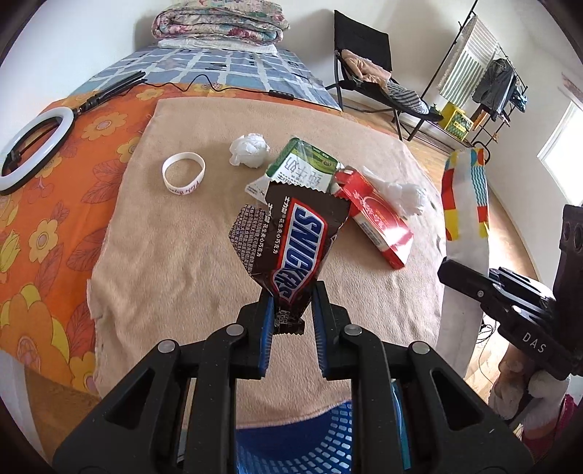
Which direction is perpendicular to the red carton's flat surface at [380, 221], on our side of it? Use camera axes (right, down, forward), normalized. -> [0.49, -0.39, -0.78]
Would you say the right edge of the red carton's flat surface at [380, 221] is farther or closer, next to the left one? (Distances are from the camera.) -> farther
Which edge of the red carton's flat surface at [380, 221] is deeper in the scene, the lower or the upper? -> the upper edge
